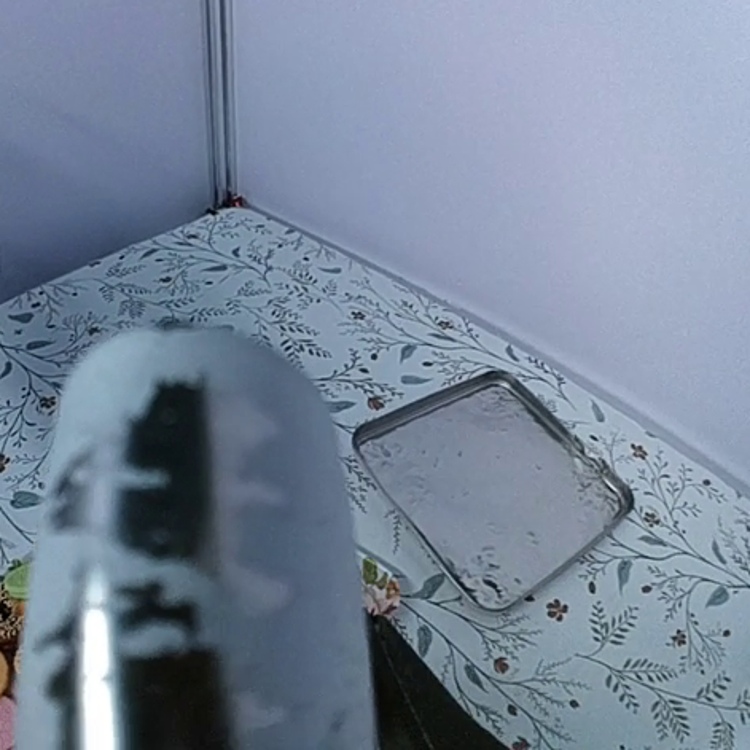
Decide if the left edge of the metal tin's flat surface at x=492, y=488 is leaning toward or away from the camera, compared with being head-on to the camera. Toward the camera
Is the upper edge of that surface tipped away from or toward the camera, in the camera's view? Away from the camera
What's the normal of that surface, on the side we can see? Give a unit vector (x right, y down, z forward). x=0.13, y=-0.75, z=-0.65
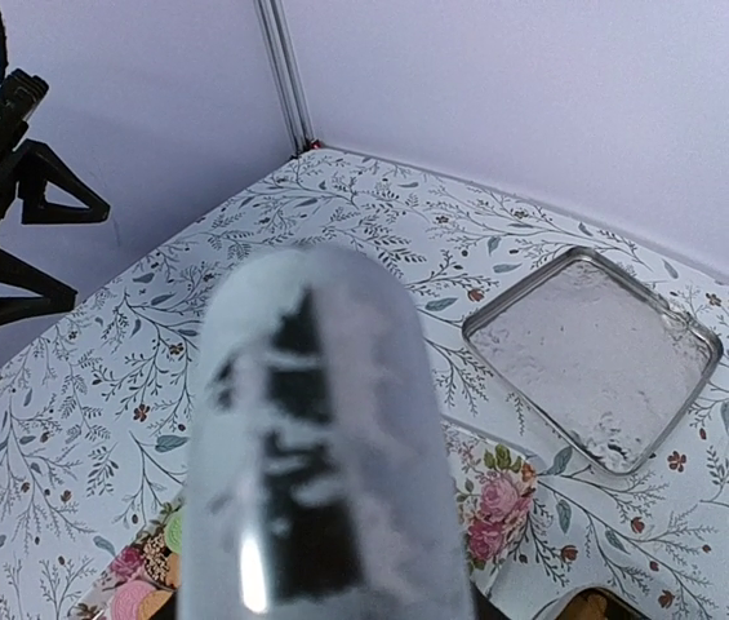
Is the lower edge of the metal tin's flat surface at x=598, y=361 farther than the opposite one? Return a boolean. False
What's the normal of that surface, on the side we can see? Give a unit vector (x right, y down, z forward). x=-0.13, y=-0.71, z=-0.70
